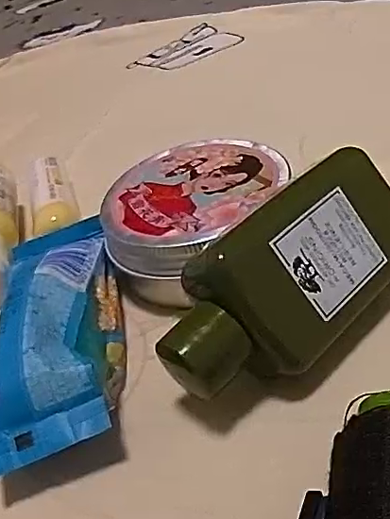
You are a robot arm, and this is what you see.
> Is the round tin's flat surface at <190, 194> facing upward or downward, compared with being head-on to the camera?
upward
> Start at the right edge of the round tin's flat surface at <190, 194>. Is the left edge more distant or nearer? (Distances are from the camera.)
more distant
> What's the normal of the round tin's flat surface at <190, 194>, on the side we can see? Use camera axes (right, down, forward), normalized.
x=-0.22, y=-0.77, z=-0.59
